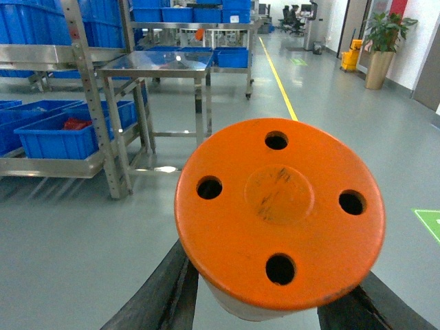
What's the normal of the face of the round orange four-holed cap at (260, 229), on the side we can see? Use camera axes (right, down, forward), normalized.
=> [-0.05, -0.13, -0.99]
